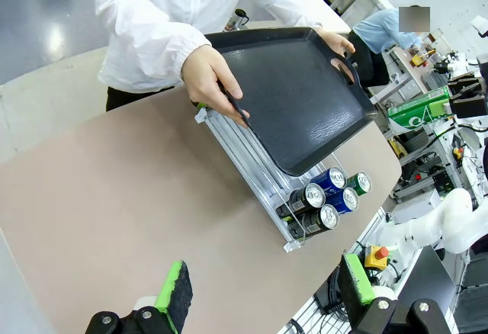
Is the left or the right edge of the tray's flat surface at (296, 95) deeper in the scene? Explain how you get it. Normal (right, down, forward): [0.45, -0.36, -0.82]
Result: Right
